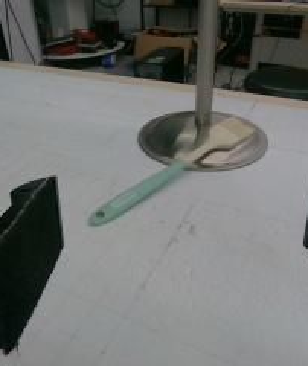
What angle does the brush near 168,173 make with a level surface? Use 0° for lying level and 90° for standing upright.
1 deg
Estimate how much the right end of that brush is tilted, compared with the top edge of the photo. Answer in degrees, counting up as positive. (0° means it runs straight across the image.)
34
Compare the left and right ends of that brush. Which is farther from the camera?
Right
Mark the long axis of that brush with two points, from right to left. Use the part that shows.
247,120 and 91,224
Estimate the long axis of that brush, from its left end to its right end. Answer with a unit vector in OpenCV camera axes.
[0.67, -0.45, 0.59]
